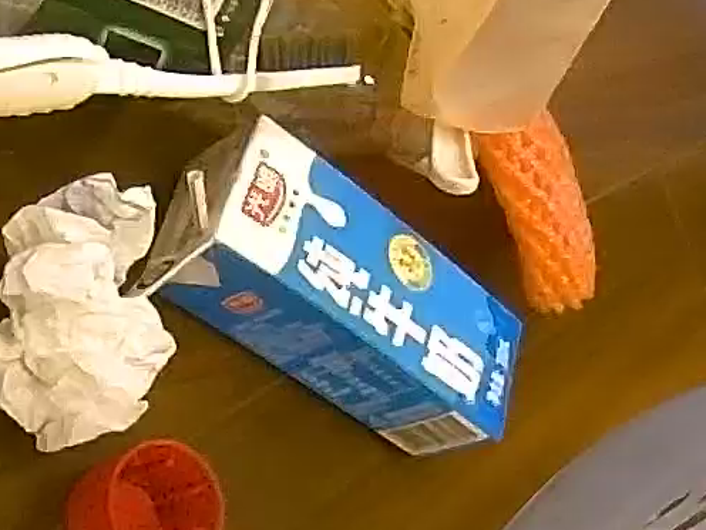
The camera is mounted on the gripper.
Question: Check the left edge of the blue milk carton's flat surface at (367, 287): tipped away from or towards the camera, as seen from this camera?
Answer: towards

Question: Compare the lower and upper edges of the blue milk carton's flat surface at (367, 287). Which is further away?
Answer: upper

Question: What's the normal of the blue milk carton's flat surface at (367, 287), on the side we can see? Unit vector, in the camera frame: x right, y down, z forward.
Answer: (0.69, -0.30, -0.66)

